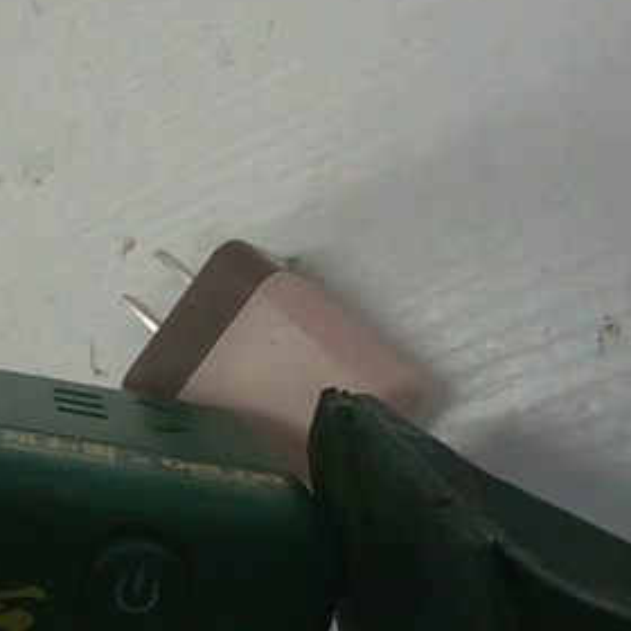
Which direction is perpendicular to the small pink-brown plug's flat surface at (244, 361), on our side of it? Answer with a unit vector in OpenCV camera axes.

(-0.37, -0.14, -0.92)

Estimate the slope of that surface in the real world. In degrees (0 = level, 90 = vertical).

2°

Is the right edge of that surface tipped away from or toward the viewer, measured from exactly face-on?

Toward the viewer

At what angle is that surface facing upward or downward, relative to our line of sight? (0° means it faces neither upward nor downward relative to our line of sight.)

6° upward

